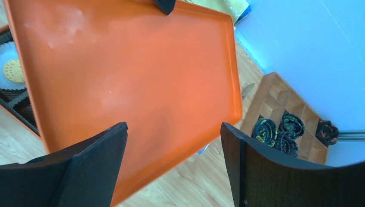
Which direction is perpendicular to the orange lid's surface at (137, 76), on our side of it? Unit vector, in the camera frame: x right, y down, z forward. x=0.73, y=0.00, z=-0.68
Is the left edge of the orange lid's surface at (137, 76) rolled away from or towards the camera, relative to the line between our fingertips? Towards the camera.
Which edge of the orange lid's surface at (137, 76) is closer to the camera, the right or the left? The left edge.
